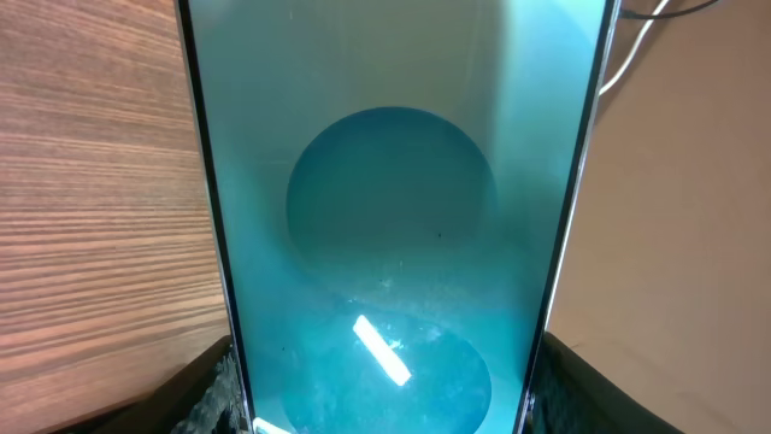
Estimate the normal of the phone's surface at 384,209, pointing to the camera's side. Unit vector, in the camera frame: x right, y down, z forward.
[0.02, 0.30, -0.95]
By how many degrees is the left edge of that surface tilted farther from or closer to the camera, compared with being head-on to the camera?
1 degree closer
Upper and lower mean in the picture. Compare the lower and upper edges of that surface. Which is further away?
Lower
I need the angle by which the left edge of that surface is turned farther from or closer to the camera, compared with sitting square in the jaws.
2 degrees closer
